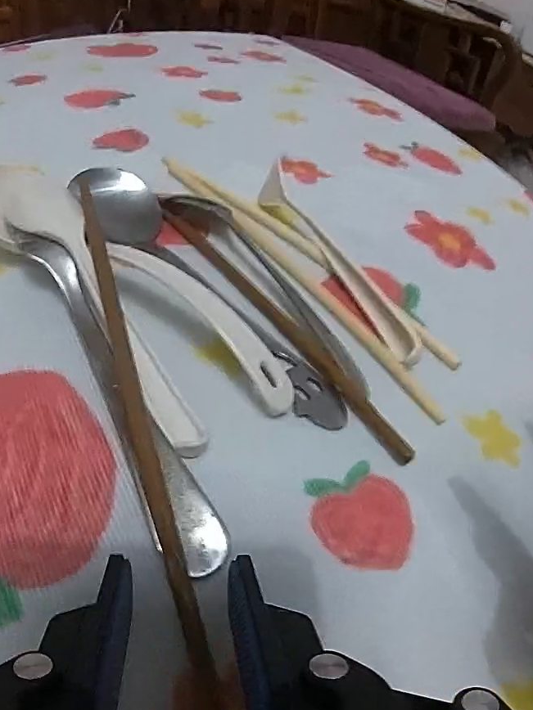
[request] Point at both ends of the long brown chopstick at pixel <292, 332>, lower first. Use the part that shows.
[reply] <410, 460> and <166, 212>
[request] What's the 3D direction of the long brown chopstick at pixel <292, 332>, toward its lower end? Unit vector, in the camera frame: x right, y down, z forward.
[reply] x=0.60, y=0.66, z=-0.45
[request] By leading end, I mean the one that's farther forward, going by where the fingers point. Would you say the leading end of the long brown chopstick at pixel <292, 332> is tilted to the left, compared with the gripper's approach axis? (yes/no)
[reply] Yes.
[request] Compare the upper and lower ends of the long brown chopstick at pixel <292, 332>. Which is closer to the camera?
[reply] The lower end.
